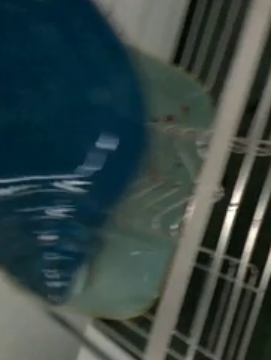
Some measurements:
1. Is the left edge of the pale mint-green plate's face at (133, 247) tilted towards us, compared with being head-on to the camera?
yes
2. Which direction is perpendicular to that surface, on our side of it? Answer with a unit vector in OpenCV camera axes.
(0.19, -0.06, -0.98)
